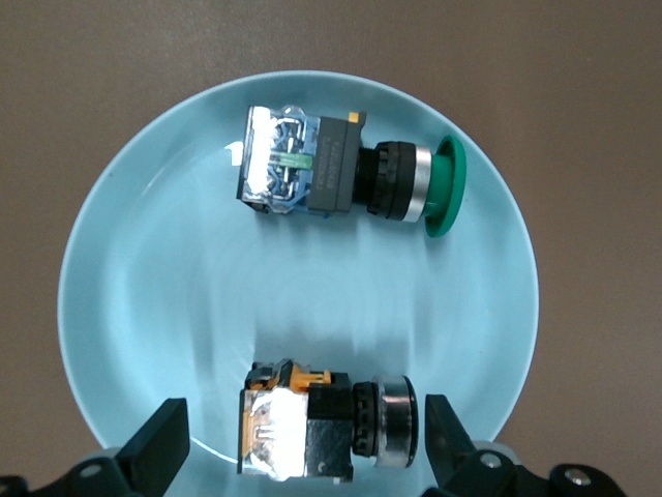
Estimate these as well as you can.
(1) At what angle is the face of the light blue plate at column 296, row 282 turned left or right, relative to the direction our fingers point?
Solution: 5 degrees right
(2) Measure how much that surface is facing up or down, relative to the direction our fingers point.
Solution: 1 degree down
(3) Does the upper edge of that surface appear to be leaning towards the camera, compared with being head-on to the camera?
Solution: Yes
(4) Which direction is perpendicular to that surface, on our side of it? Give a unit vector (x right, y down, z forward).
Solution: [0.07, 0.09, -0.99]
